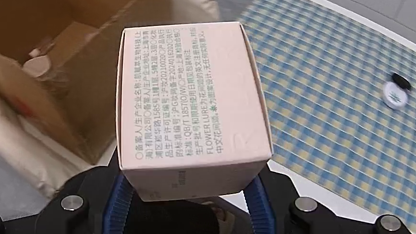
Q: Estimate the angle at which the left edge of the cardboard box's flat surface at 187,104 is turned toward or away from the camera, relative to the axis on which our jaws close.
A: 0 degrees.
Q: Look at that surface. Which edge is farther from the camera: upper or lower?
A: Upper.
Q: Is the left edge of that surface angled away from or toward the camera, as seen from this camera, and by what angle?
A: 0 degrees.
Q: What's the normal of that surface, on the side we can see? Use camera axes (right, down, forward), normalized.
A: (0.07, -0.41, -0.91)
